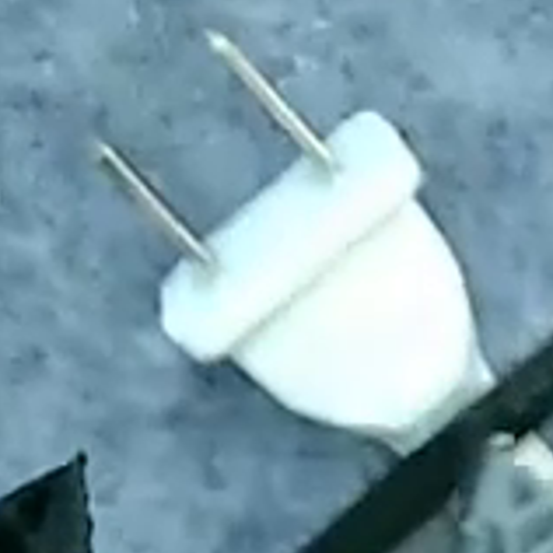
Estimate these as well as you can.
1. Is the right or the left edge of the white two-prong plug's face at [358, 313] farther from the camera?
Right.
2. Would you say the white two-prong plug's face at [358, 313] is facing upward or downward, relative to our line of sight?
Down.
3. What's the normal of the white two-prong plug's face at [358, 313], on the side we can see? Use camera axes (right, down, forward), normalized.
x=0.17, y=0.22, z=-0.96
